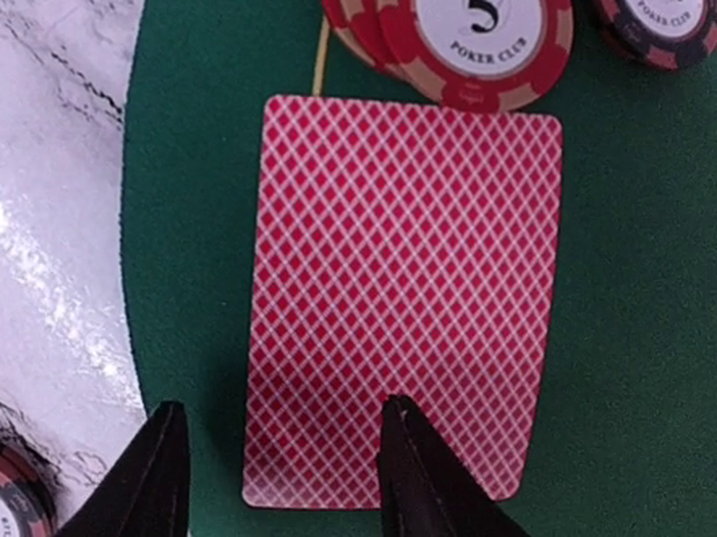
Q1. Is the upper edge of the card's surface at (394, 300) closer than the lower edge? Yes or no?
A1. yes

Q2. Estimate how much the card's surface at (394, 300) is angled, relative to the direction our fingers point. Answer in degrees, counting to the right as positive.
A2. 1

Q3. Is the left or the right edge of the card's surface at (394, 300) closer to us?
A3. left

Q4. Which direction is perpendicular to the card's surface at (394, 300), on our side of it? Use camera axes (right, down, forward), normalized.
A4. (0.15, 0.15, -0.98)

